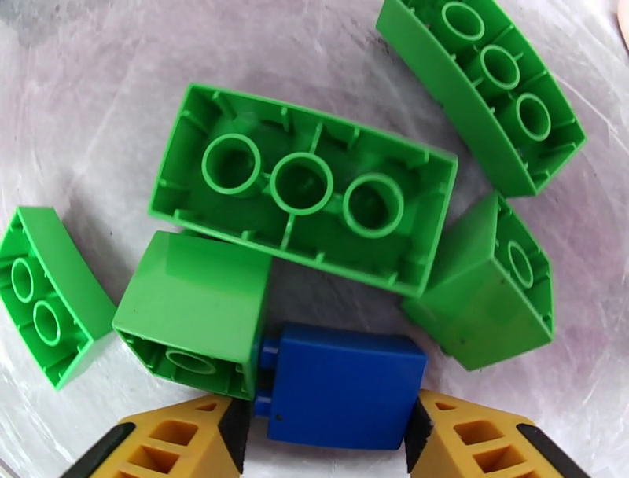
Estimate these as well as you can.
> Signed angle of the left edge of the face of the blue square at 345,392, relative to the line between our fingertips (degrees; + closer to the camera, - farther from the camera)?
4
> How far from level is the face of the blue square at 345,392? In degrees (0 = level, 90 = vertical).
1°
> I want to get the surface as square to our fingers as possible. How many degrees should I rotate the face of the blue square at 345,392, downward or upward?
turn it down by 24°
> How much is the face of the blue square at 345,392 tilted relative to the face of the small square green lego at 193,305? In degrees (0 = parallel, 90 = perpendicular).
45°
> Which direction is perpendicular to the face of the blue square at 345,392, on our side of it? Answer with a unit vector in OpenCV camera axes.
(0.04, 0.04, -1.00)
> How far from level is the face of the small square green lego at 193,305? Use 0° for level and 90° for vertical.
46°
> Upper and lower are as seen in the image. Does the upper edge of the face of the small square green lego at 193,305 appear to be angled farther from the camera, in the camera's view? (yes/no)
yes
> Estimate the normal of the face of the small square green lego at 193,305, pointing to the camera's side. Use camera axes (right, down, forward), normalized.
(0.12, -0.67, -0.73)
